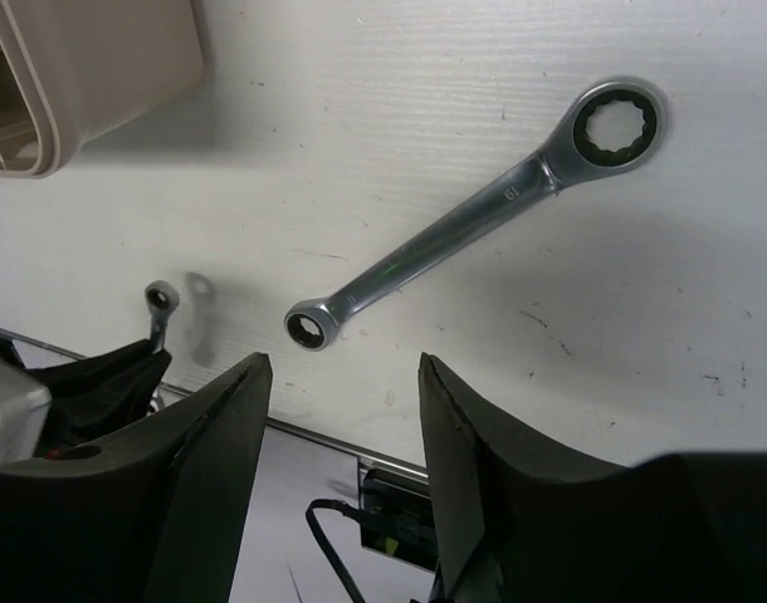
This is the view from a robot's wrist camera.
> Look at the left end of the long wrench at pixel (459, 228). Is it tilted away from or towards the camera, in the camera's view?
away
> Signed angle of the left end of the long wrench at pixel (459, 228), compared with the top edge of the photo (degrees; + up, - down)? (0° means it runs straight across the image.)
-33
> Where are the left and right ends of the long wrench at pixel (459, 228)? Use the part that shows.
(291, 338) and (664, 95)
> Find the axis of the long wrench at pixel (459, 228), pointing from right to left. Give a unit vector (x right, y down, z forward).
[-0.68, 0.42, 0.60]
